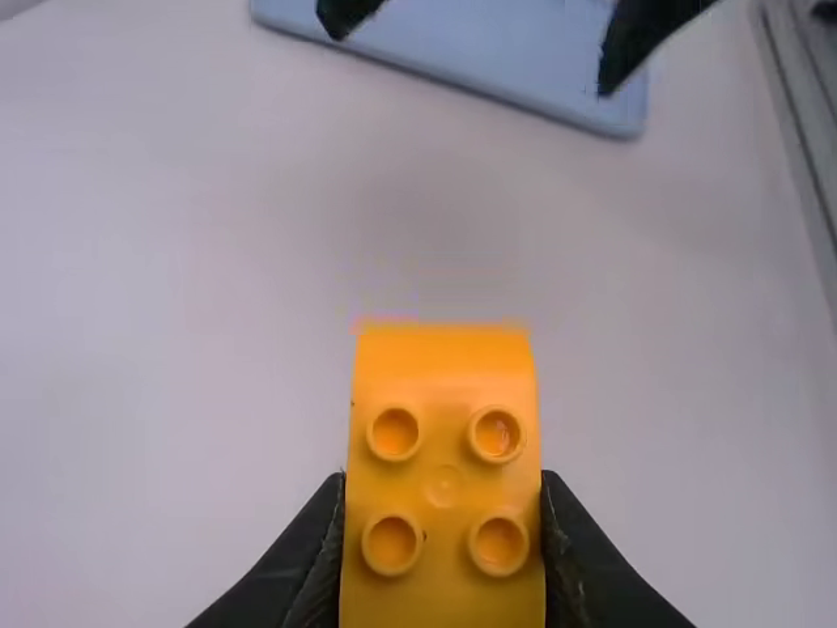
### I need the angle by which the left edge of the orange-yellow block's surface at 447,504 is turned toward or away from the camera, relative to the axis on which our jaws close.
0 degrees

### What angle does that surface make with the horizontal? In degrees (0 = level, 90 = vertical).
24 degrees

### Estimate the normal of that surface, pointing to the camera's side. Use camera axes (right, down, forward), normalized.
[-0.02, -0.24, -0.97]

